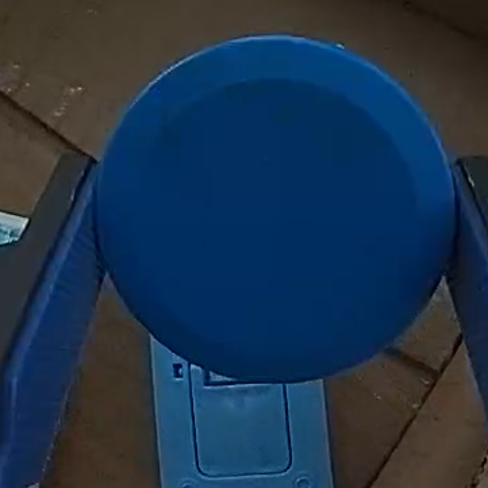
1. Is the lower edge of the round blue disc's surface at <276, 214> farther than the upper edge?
yes
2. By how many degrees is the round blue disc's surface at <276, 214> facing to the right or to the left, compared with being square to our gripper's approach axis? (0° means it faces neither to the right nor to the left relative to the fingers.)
left by 2°
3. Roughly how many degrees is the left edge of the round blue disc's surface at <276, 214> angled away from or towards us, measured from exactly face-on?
away by 1°
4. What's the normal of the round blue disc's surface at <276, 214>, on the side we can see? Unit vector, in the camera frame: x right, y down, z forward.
[-0.06, 0.22, -0.97]
